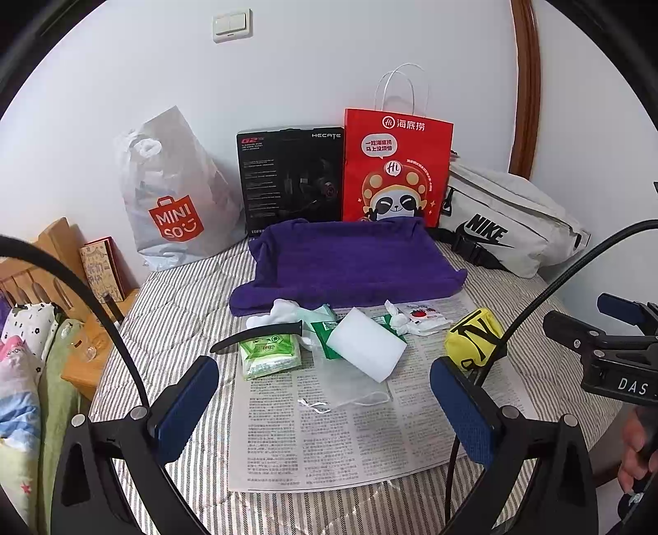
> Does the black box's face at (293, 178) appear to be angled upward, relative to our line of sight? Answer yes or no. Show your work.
Normal (right, down, forward): (0.12, 0.58, -0.81)
Result: no
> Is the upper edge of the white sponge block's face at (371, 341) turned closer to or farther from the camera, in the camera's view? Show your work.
Normal (right, down, forward): (0.15, -0.65, -0.75)
Result: farther from the camera
